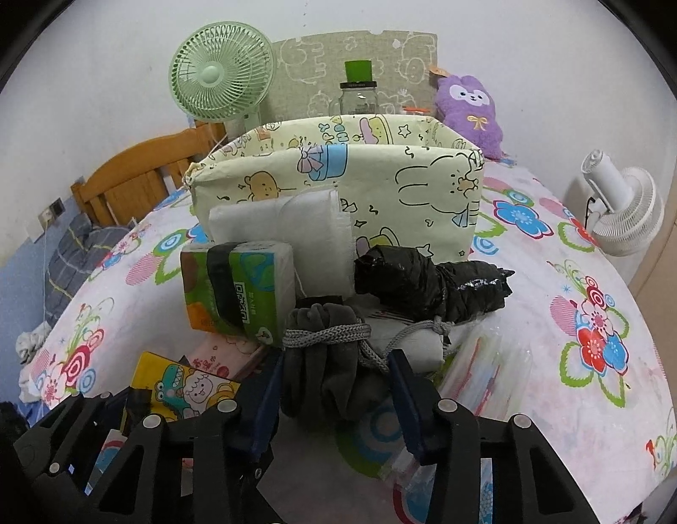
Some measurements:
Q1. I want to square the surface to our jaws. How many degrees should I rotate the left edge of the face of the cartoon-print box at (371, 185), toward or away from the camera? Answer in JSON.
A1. {"turn": "toward", "degrees": 5}

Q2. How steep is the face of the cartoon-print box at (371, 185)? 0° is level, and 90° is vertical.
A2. 89 degrees

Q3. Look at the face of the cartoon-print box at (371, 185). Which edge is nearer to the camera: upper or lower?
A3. upper

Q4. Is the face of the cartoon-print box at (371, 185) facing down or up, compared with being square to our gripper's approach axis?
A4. down

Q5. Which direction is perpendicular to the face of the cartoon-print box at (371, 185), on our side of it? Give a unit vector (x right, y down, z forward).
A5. x=-0.07, y=0.65, z=-0.76

